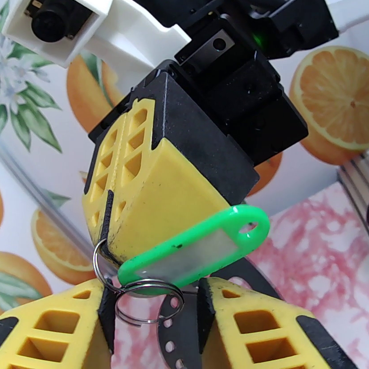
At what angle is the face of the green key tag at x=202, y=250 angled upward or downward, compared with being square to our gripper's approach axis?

0 degrees.

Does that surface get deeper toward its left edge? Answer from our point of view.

No.

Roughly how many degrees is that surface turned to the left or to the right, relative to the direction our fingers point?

Right by 2 degrees.

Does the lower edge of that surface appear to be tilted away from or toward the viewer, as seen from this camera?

Away.

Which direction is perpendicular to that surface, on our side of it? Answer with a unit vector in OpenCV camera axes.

x=0.16, y=0.58, z=-0.80

